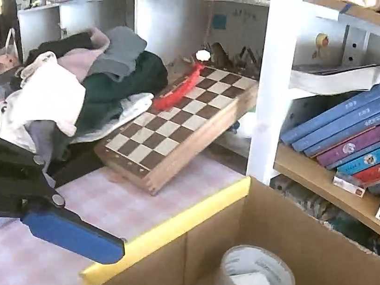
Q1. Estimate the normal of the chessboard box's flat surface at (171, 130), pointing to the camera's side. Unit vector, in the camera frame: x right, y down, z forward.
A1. x=-0.27, y=-0.70, z=-0.67

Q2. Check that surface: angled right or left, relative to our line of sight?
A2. left

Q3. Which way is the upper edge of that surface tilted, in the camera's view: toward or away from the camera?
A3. away

